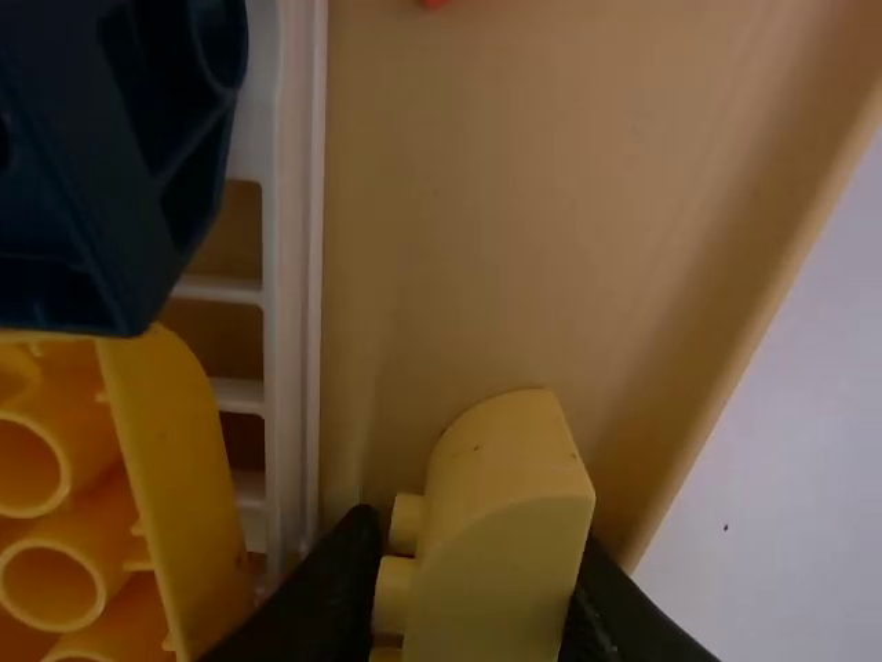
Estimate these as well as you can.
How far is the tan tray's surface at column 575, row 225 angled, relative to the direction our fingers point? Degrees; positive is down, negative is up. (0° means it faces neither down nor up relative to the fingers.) -10
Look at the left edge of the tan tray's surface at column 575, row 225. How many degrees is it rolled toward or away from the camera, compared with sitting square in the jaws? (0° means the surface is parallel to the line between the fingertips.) Away from the camera by 2°
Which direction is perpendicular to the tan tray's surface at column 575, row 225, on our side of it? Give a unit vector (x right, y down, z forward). (-0.06, 0.27, -0.96)
